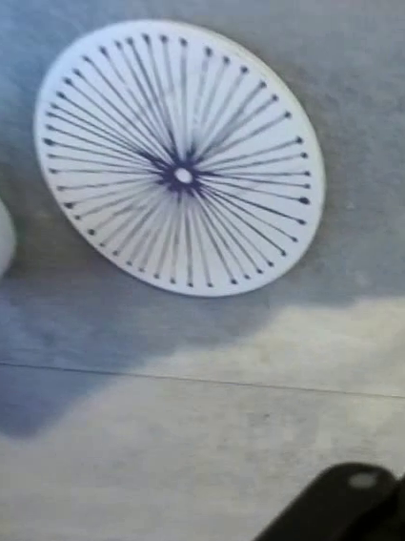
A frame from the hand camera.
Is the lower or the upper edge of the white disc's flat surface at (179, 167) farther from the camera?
lower

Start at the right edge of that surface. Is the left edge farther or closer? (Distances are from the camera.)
farther

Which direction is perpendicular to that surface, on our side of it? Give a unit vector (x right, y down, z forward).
[-0.29, 0.47, -0.83]

